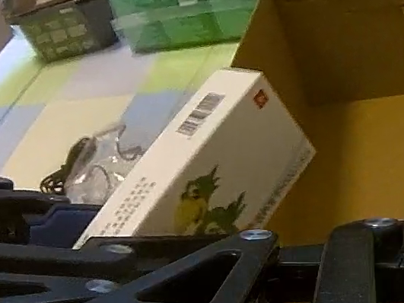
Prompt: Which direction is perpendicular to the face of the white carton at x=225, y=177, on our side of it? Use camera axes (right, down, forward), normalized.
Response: [0.51, 0.16, -0.84]

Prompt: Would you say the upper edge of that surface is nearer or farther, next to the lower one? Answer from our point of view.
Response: Nearer

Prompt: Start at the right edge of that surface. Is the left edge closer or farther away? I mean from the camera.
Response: Closer

